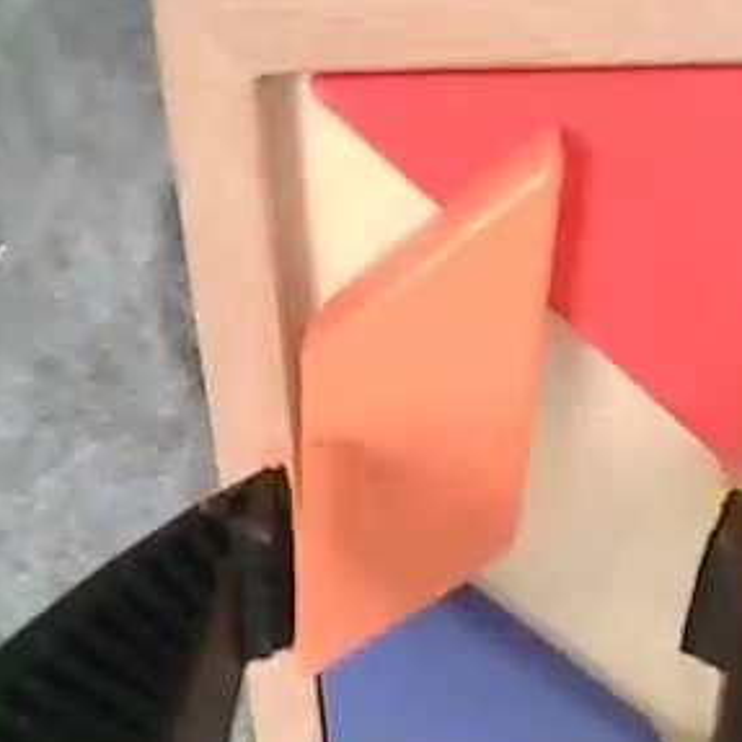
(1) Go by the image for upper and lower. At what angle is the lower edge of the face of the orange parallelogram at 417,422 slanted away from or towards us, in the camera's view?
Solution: 31 degrees away from us.
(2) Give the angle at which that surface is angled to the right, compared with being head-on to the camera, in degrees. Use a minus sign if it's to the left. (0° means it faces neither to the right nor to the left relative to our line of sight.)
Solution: -1
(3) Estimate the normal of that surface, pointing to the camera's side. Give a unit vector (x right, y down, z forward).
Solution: x=-0.05, y=0.48, z=-0.88
